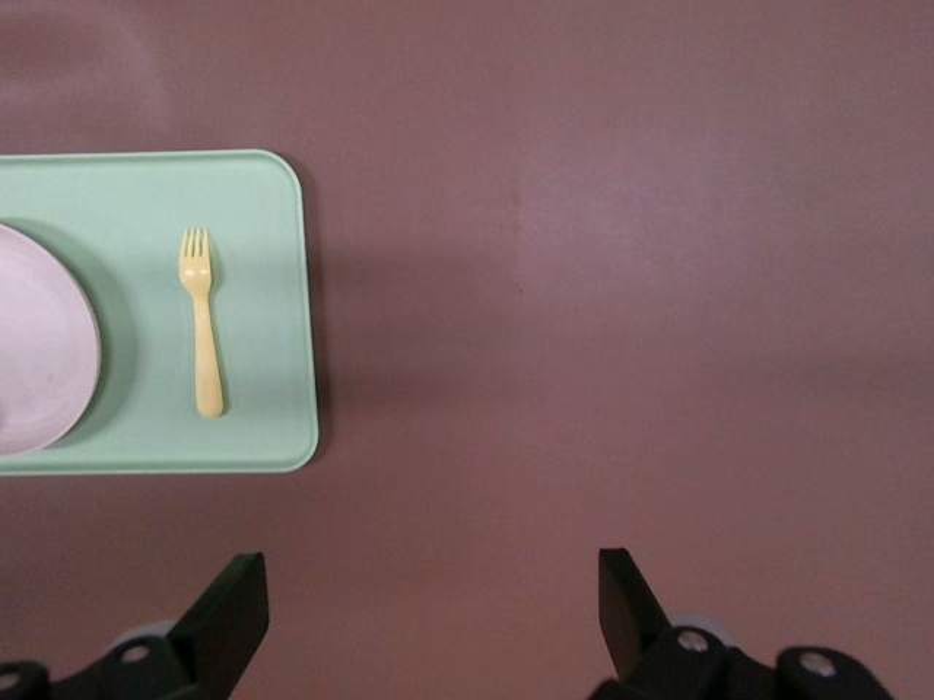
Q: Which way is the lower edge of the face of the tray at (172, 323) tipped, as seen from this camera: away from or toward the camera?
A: Away from the camera
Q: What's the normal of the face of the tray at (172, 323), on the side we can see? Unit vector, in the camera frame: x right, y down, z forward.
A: [-0.02, 0.19, -0.98]
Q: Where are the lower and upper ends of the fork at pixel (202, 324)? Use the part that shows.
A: (212, 418) and (192, 228)
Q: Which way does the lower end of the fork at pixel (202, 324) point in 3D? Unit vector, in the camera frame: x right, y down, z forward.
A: [0.01, 0.98, 0.20]
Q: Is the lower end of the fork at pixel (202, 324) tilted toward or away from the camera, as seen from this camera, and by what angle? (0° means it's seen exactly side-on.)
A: Away from the camera by 8 degrees
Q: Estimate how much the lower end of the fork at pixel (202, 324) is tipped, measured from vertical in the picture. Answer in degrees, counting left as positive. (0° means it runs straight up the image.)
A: -6
